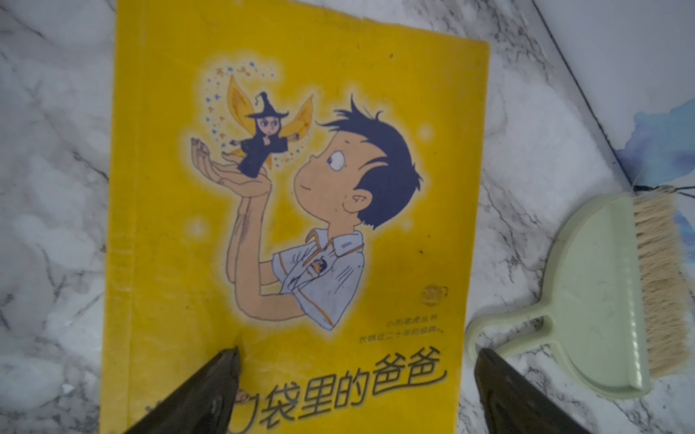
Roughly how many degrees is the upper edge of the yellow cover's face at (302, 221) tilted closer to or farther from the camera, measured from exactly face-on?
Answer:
3° closer
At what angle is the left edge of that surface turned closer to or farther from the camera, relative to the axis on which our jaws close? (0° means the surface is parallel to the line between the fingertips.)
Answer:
13° closer
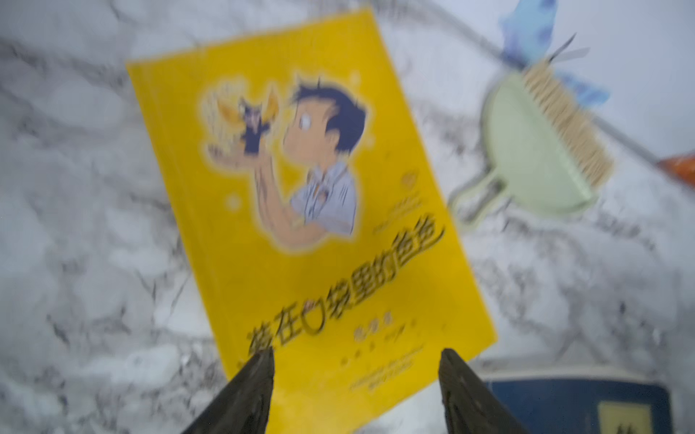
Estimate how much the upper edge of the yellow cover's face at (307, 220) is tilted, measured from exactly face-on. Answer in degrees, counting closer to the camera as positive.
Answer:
-8
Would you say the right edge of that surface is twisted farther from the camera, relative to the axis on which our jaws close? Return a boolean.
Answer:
True
